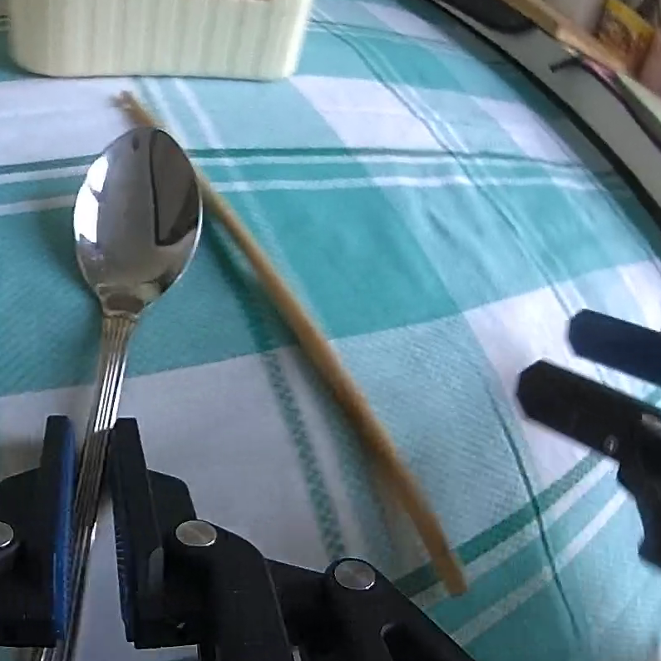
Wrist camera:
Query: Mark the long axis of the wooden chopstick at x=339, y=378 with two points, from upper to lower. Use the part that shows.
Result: x=191, y=174 and x=459, y=594
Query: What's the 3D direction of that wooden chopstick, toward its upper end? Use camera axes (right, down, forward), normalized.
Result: x=-0.56, y=-0.77, z=0.30
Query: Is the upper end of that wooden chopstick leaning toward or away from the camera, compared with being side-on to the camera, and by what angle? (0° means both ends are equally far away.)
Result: 16 degrees away
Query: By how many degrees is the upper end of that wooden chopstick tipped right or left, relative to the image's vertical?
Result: 33 degrees left
